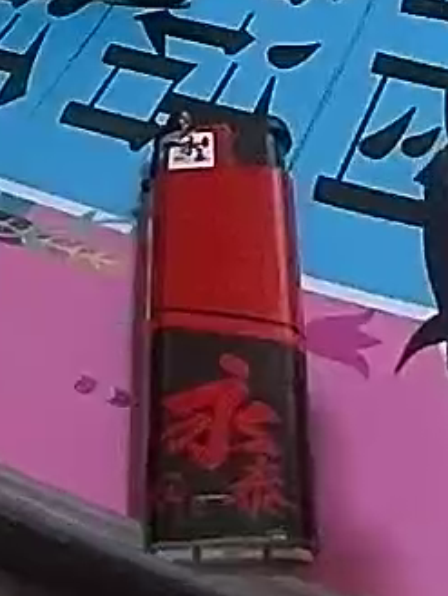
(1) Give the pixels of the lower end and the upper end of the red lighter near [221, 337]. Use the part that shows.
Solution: [222, 564] and [221, 107]
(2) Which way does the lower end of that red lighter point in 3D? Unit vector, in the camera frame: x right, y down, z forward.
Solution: (0.00, 0.84, -0.54)
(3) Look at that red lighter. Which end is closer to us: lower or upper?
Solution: Lower
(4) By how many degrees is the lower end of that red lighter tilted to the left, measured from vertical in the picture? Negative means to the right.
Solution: 0
